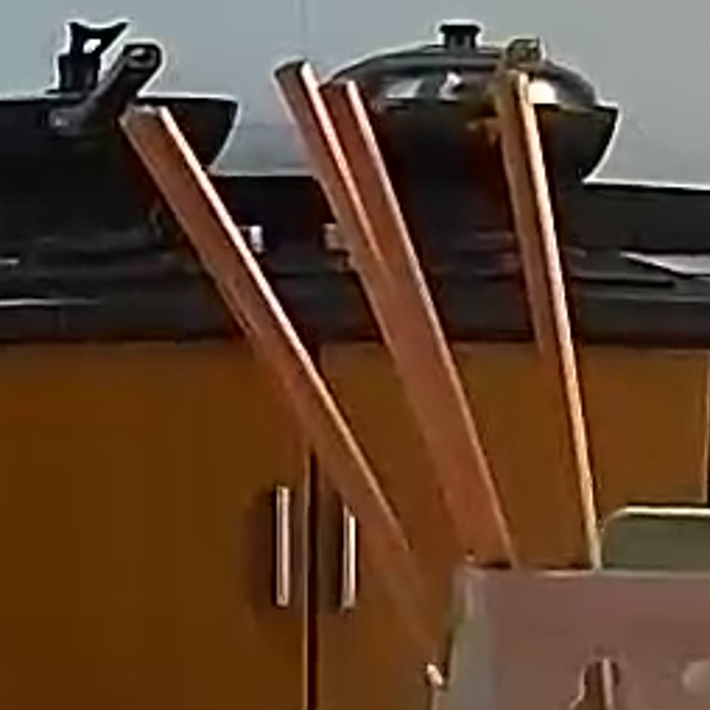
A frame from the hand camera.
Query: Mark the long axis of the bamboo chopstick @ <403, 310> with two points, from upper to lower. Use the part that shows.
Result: <304, 56> and <494, 569>
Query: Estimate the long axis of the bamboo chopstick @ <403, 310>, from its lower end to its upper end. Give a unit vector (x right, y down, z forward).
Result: [-0.31, -0.83, -0.46]
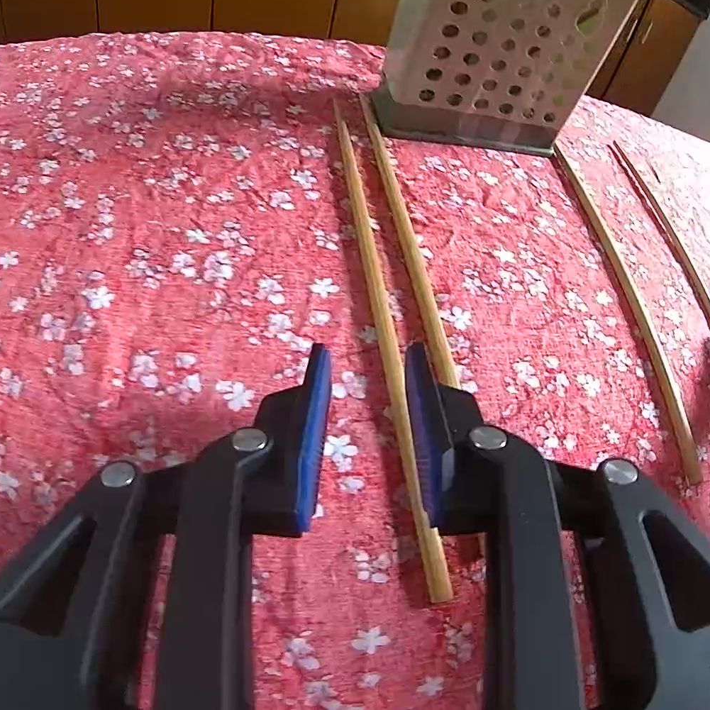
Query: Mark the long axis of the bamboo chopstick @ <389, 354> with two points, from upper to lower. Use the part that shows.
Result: <337, 101> and <440, 602>
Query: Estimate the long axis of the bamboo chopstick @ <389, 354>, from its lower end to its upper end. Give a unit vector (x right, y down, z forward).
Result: [-0.14, -0.90, 0.41]
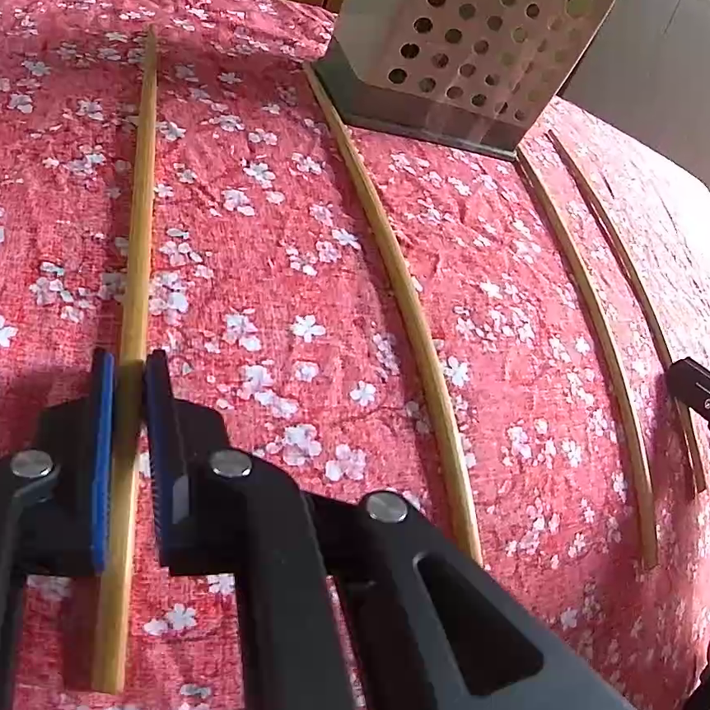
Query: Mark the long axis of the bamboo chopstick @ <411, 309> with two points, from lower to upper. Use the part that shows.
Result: <471, 567> and <304, 63>
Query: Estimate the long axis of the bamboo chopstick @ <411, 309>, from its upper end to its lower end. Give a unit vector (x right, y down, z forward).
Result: [0.24, 0.90, -0.37]
